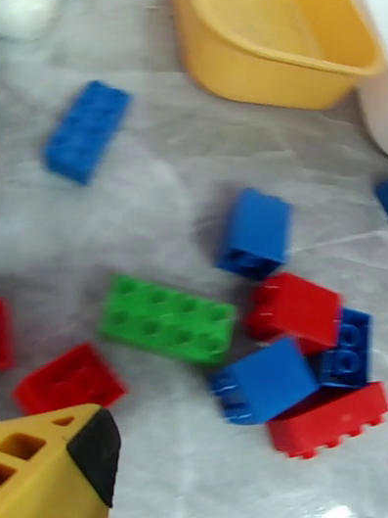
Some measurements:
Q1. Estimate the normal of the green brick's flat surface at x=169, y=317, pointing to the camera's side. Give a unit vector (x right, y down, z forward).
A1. [0.25, -0.32, -0.91]

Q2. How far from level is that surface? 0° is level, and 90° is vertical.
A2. 2°

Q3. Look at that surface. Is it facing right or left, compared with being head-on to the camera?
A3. right

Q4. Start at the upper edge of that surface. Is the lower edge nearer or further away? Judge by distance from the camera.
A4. nearer

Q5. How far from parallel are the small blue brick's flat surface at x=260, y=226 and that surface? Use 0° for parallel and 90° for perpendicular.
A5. 3°

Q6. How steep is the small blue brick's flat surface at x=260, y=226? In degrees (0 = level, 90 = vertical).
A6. 1°

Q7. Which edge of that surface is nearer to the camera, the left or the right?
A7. the left edge

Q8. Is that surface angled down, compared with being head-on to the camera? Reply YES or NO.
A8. NO

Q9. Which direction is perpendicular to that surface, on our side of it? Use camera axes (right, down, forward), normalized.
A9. [0.26, -0.37, -0.89]

